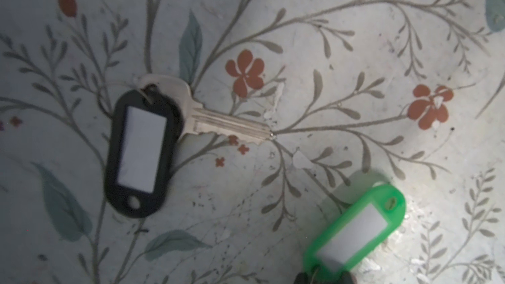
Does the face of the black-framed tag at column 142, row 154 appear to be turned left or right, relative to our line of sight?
left
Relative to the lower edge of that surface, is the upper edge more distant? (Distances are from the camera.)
no
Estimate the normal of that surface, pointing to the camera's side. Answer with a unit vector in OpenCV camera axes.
x=-0.24, y=0.14, z=-0.96
